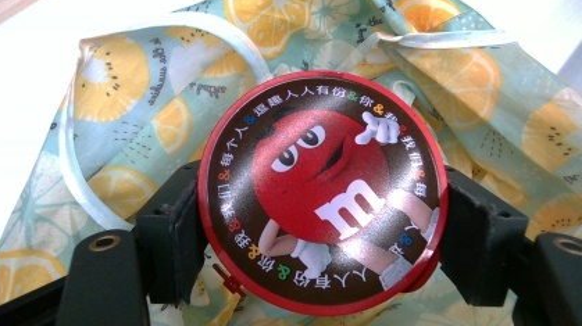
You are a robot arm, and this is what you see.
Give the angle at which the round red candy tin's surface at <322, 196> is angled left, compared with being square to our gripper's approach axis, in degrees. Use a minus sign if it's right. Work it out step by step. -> Normal (right, down, forward): x=0.00, y=-0.20, z=-0.98
Fingers: x=-0.01, y=-0.31, z=0.95
Result: 1
